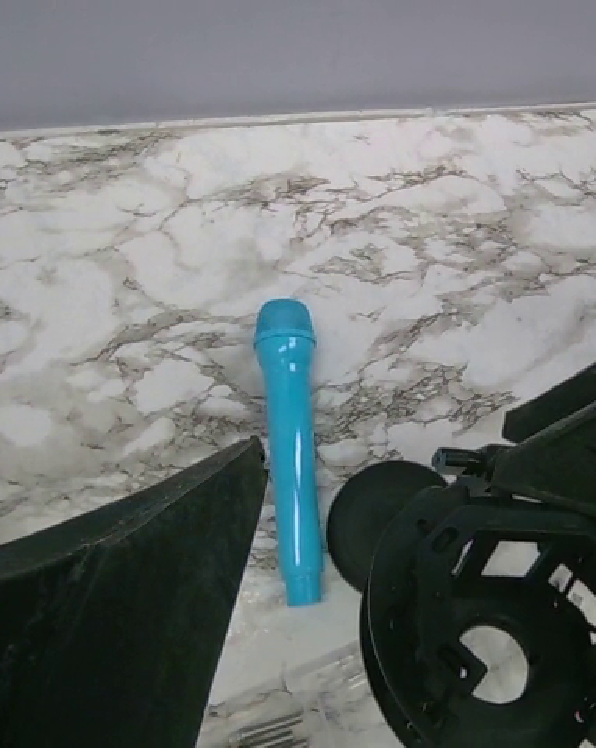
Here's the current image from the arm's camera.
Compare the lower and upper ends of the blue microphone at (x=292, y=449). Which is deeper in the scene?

The upper end

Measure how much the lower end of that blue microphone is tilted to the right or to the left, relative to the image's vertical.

To the right by 4 degrees

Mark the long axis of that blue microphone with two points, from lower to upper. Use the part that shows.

(x=303, y=605) and (x=282, y=299)

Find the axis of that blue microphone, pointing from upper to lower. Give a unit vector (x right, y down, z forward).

(0.07, 0.96, -0.28)

